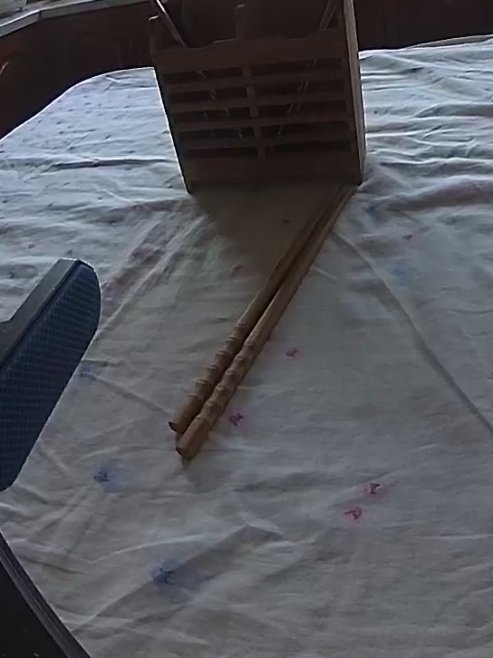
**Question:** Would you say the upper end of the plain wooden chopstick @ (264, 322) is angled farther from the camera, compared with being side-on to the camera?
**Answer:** yes

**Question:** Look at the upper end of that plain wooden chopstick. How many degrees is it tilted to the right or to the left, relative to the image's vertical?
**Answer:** 31 degrees to the right

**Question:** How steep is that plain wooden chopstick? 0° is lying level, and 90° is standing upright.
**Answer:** 1 degree

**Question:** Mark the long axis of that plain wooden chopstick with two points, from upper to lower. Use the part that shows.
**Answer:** (345, 182) and (182, 457)

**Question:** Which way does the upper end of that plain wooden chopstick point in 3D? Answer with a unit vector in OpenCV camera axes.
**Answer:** x=0.40, y=-0.65, z=0.64

